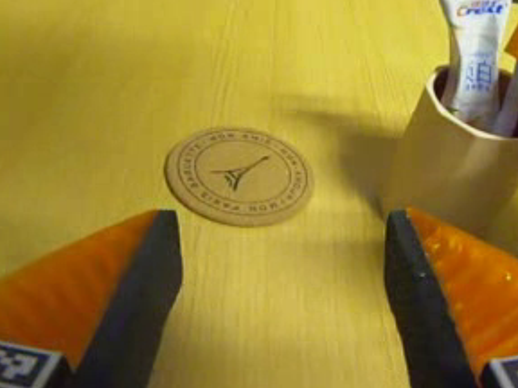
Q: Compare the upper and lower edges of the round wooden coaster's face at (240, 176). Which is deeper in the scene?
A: the upper edge
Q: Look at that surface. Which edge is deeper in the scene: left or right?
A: the right edge
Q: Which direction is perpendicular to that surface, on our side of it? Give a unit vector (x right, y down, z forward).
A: [0.17, -0.61, -0.77]
